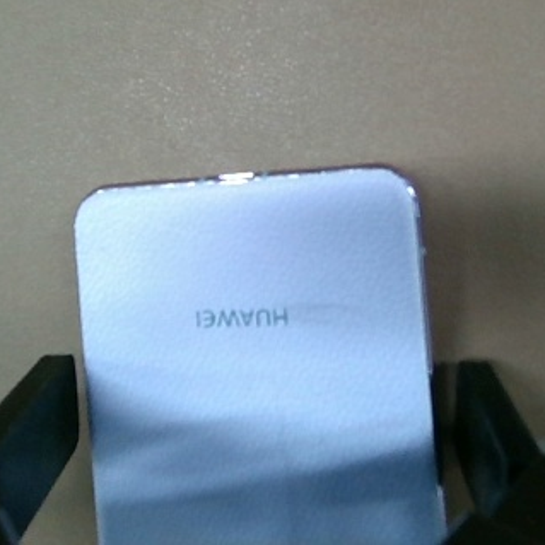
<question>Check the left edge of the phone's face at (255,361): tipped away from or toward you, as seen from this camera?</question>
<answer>away</answer>
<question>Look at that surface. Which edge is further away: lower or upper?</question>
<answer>lower</answer>
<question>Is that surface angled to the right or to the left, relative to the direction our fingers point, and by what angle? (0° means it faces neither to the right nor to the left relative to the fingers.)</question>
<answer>7 deg left</answer>
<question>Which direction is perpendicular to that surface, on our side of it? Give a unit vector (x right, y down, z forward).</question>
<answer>(-0.18, 0.17, -0.97)</answer>
